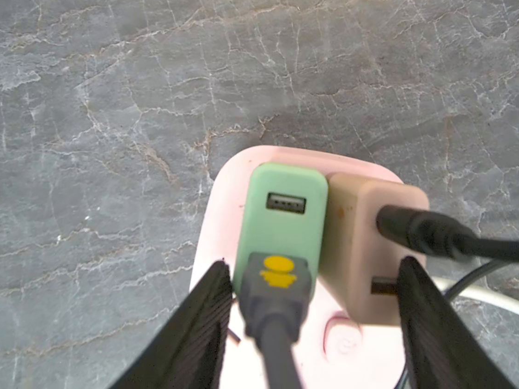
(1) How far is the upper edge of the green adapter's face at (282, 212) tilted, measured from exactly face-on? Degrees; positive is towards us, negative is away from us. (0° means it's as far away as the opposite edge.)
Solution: 9
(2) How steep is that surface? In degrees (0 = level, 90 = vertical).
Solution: 5 degrees.
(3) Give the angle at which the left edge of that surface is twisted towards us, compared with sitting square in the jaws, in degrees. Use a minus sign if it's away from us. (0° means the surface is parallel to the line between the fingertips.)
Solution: 6
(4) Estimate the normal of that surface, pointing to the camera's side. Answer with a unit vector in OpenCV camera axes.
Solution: x=-0.04, y=0.11, z=-0.99
